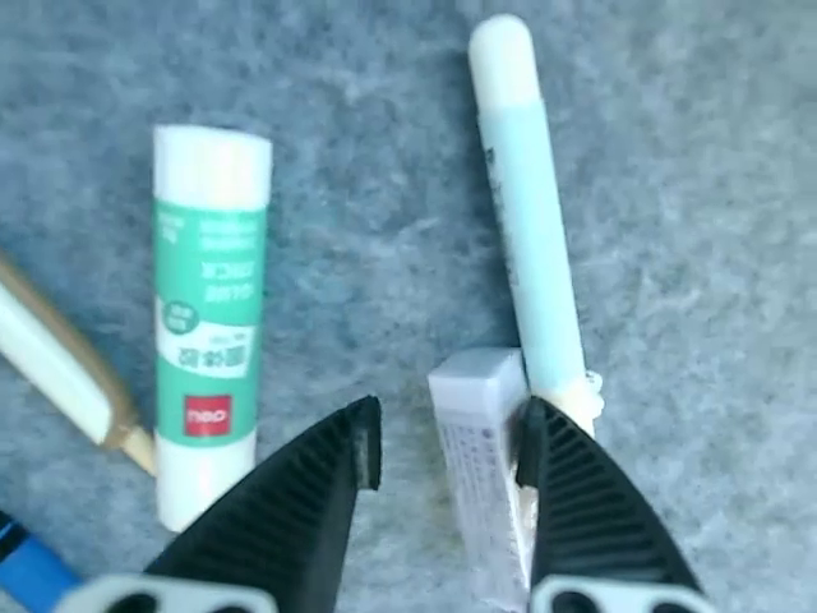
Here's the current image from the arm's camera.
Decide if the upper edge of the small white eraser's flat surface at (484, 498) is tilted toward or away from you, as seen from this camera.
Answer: toward
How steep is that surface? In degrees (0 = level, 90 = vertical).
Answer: 30 degrees
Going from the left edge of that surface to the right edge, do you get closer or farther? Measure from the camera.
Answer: closer
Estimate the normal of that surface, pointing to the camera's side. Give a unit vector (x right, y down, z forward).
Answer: [-0.52, 0.36, -0.78]
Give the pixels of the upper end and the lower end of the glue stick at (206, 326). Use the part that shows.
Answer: (205, 126) and (207, 529)
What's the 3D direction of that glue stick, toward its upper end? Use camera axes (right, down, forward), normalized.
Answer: [0.10, -0.95, -0.31]
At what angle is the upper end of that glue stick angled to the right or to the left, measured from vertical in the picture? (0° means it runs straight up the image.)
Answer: 0 degrees
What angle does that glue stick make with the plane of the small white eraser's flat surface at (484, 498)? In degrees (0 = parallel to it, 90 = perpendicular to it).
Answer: 9 degrees
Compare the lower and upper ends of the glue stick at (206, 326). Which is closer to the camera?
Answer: upper
